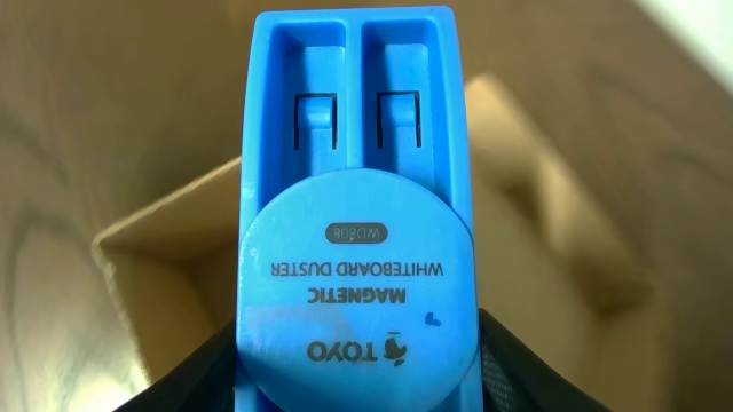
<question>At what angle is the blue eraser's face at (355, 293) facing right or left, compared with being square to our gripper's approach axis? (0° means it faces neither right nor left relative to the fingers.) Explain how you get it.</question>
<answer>Normal (right, down, forward): x=-0.01, y=-0.18, z=-0.98
Fingers: x=0.00, y=-0.42, z=0.91
Result: Left by 1 degree.</answer>
